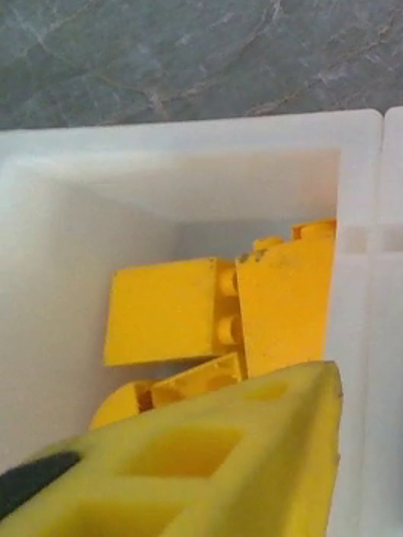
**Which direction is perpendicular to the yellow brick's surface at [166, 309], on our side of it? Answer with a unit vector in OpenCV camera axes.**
(-0.54, -0.17, -0.82)

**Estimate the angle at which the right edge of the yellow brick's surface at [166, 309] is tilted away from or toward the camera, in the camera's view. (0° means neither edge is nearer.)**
36 deg toward

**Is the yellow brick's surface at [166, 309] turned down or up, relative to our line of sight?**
up

